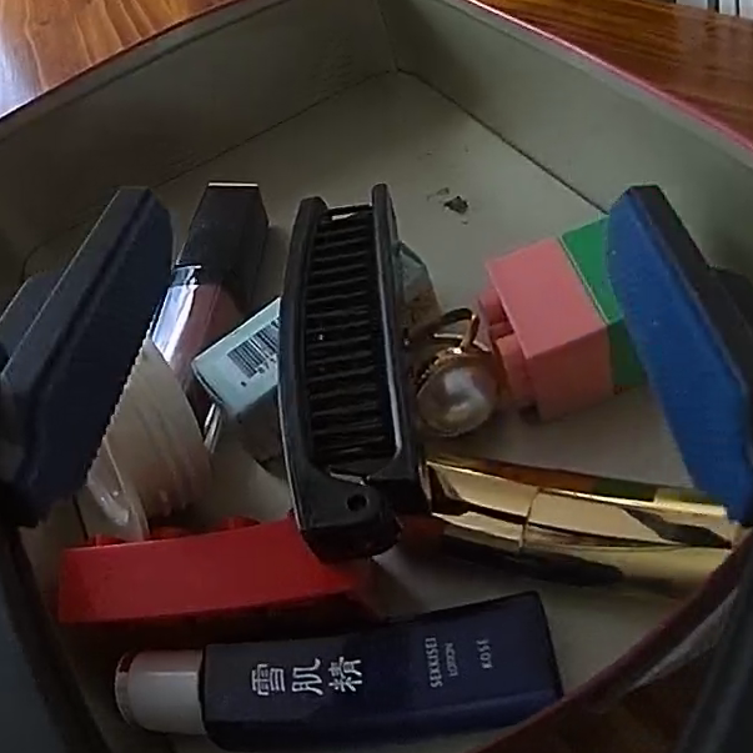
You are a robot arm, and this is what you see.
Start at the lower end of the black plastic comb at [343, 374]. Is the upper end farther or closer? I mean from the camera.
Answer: farther
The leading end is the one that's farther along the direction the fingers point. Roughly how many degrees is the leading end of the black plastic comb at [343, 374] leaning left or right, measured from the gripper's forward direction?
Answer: 6° left
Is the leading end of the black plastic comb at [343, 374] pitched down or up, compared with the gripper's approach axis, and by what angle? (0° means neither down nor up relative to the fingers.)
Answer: 8° up
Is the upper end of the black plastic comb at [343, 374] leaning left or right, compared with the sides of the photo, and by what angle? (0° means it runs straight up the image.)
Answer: 5° left
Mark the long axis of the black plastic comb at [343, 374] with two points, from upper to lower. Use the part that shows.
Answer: [329, 187] and [361, 558]
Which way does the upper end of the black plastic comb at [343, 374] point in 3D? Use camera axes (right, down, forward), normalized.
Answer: [-0.09, -0.77, 0.63]
